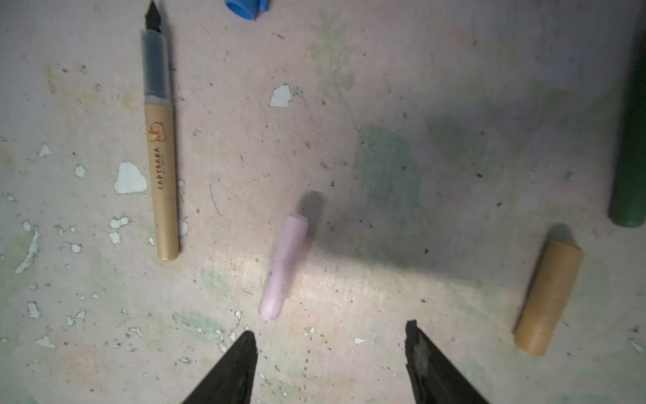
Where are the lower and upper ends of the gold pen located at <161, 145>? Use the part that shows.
<169, 261> and <151, 0>

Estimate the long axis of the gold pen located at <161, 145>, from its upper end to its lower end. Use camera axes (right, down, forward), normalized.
(-0.08, 0.98, 0.19)

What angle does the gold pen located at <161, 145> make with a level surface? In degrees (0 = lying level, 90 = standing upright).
0 degrees.

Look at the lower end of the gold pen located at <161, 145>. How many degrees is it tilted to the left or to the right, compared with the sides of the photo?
To the right by 4 degrees.

